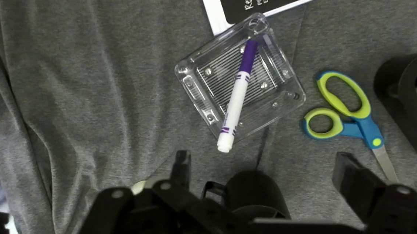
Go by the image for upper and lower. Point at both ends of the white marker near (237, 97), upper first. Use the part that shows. (253, 40) and (222, 152)
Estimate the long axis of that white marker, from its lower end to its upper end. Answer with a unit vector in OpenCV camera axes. [0.28, -0.87, 0.40]
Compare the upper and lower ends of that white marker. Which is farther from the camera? Upper.
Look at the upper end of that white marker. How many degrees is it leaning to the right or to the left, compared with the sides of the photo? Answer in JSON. {"direction": "right", "degrees": 16}
